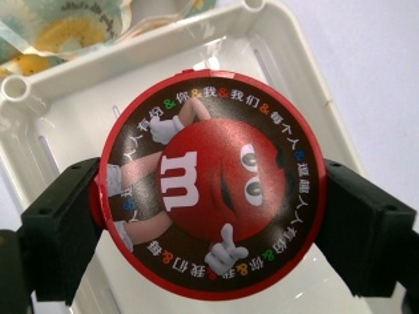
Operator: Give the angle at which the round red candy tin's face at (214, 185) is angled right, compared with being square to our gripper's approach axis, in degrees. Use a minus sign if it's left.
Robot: -1
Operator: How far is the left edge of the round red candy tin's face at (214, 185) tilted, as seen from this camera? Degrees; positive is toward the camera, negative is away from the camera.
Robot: 6
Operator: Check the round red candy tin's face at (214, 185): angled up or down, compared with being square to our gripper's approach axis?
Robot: Up.
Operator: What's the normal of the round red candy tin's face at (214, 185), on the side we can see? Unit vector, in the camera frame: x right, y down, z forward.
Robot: (0.09, -0.02, -1.00)
